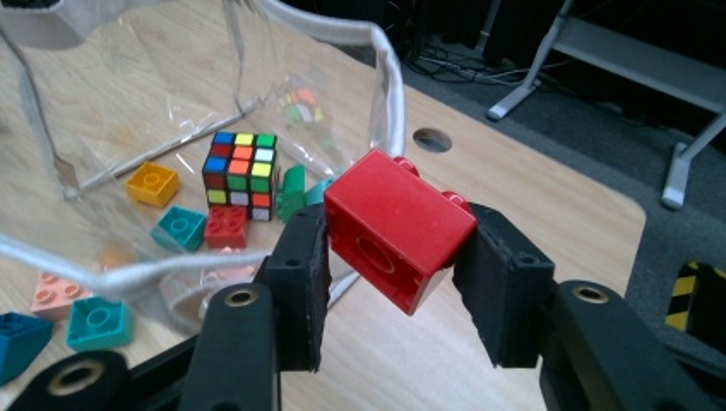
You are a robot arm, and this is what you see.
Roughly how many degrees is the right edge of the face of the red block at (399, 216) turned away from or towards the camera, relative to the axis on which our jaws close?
towards by 1 deg
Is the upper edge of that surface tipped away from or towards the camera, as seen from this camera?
away
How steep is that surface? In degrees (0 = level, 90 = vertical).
15 deg
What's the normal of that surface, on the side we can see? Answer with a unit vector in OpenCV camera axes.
(-0.01, -0.49, -0.87)
